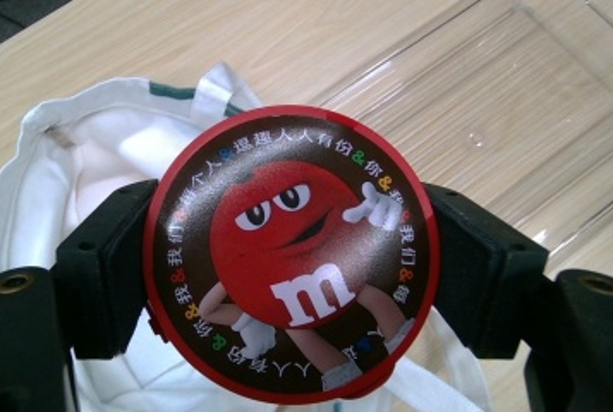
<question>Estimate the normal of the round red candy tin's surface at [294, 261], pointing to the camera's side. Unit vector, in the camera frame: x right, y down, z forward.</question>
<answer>(0.12, -0.05, -0.99)</answer>
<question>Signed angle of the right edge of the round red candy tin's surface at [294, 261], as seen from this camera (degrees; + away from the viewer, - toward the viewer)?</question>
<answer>5</answer>
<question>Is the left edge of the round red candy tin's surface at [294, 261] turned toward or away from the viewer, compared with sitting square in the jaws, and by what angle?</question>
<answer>0 degrees</answer>
